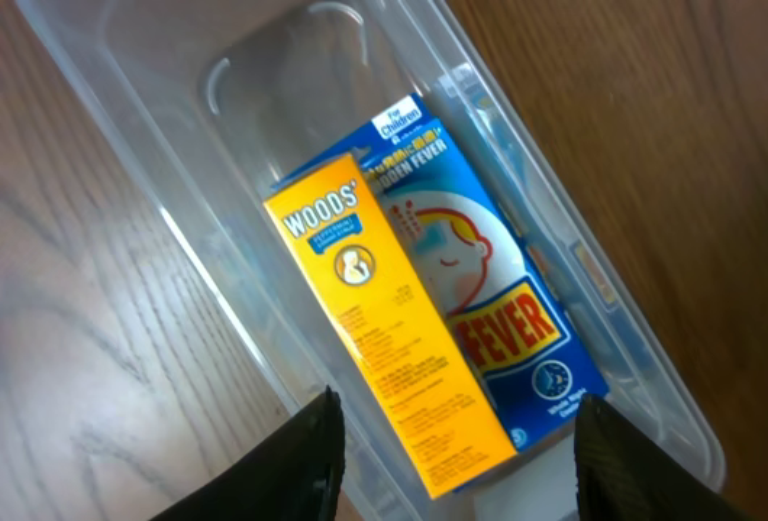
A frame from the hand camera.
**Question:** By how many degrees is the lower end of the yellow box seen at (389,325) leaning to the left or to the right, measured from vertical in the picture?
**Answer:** right by 30 degrees

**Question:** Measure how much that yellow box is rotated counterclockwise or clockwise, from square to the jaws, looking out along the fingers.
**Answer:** CCW by 31 degrees

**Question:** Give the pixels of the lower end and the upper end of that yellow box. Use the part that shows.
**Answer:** (479,478) and (302,176)

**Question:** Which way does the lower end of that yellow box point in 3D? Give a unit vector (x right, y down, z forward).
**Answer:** [0.50, 0.87, 0.00]

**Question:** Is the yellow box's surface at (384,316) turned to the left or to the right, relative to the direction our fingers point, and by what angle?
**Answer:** right by 4 degrees

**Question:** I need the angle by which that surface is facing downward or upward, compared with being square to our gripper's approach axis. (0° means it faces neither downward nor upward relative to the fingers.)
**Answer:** up by 21 degrees

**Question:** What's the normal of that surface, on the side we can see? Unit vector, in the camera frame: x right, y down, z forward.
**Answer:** [-0.10, 0.07, -0.99]

